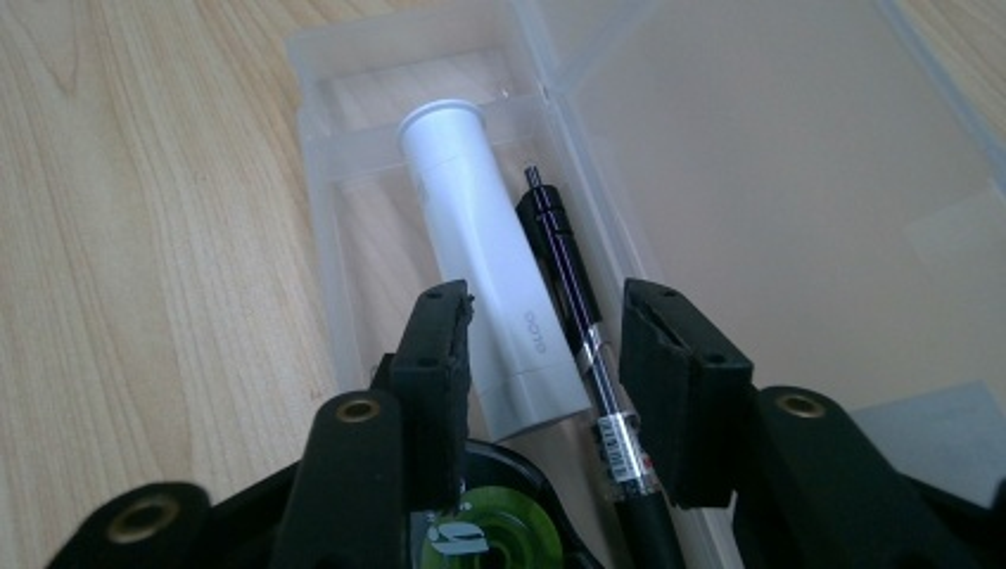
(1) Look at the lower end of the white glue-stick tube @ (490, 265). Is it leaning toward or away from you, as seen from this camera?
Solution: Toward me.
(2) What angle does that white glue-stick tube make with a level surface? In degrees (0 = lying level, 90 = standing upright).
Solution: 0°.
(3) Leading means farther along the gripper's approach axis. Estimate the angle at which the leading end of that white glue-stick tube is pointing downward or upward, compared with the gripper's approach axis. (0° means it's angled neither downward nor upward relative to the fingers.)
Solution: 51° upward.
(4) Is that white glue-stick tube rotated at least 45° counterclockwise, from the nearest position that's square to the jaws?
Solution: No.
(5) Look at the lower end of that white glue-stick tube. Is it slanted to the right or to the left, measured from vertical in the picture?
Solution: To the right.
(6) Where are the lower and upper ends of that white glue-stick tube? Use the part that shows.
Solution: (544, 425) and (436, 102)
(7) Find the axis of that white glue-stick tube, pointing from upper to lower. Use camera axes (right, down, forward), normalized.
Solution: (0.30, 0.89, -0.34)
